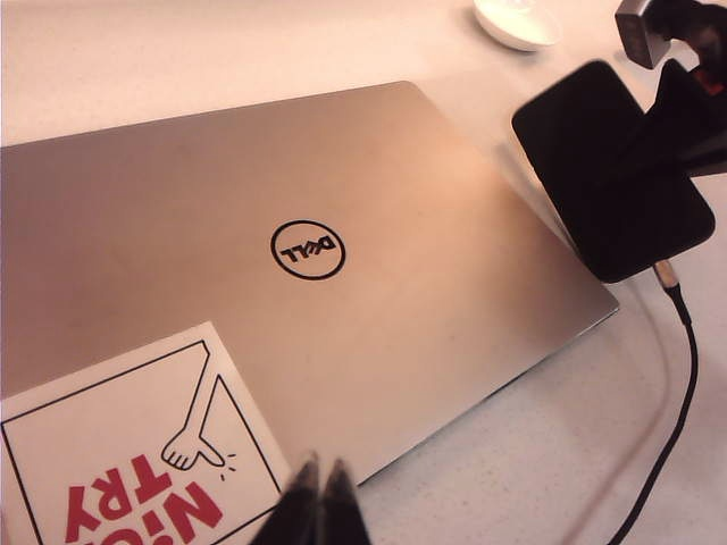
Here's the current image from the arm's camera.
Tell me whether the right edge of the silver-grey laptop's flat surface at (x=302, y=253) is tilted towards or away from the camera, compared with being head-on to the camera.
Away

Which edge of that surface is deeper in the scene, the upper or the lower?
The upper edge

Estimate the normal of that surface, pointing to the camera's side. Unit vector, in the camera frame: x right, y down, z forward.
[0.27, -0.58, -0.77]

